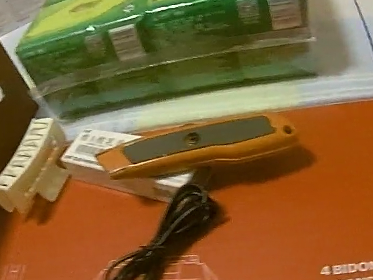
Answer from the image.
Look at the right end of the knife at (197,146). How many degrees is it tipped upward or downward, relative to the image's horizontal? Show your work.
Ends: right (296,129); left (98,166)
Result: Upward by 11°.

